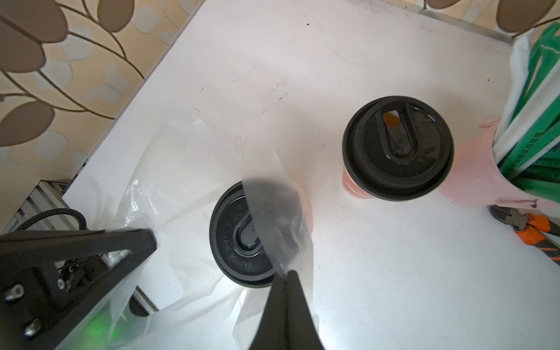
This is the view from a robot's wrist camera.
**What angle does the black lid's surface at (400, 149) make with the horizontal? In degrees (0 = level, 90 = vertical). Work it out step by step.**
Normal (right, down, forward): [-0.19, -0.24, -0.95]
Up: [-0.19, -0.22, -0.96]
Result: 2°

